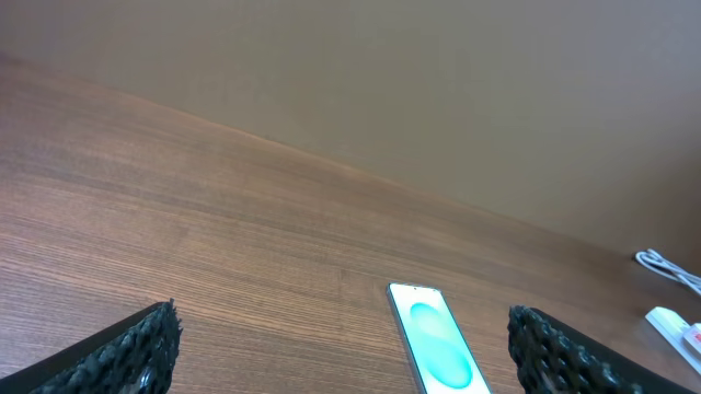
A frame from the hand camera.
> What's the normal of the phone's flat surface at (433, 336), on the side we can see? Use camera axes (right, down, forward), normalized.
(0.34, -0.81, -0.47)
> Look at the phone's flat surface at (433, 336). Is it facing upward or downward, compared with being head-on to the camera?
up
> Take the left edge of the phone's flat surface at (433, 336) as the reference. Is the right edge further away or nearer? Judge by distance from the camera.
further away
